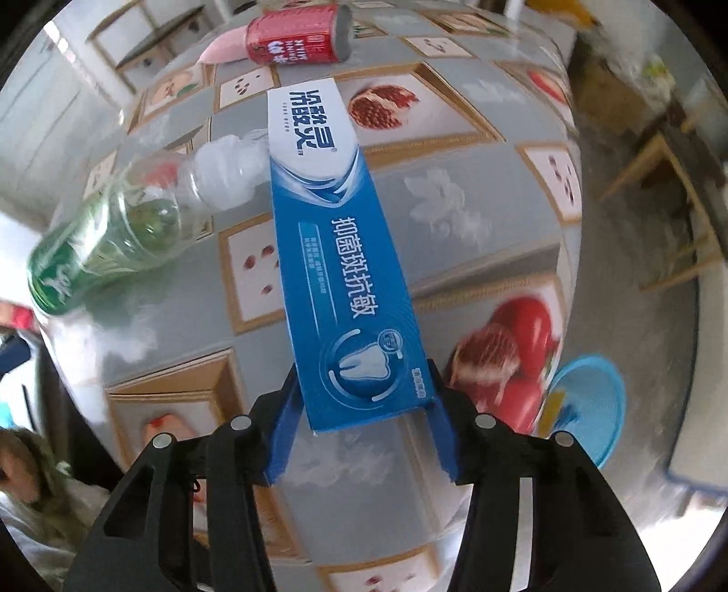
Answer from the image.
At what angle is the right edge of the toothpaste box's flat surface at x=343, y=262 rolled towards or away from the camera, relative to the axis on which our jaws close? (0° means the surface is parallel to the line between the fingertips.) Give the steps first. Normal (right, down, forward): (0.05, -0.31, -0.95)
Line between the fingertips: (1.00, 0.00, 0.01)
Result: 2° away from the camera
